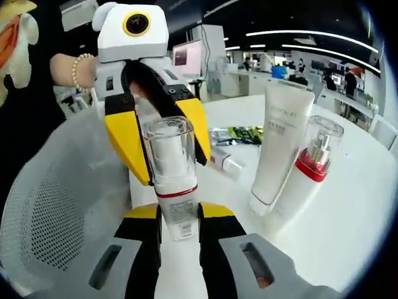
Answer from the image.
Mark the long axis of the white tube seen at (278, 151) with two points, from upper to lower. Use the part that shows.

(287, 85) and (256, 213)

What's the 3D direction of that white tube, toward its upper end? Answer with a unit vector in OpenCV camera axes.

x=-0.01, y=-0.88, z=-0.47

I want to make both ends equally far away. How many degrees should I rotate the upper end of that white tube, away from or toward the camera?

turn it away from the camera by 31 deg

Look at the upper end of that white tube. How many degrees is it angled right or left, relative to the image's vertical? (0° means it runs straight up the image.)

right by 14 deg

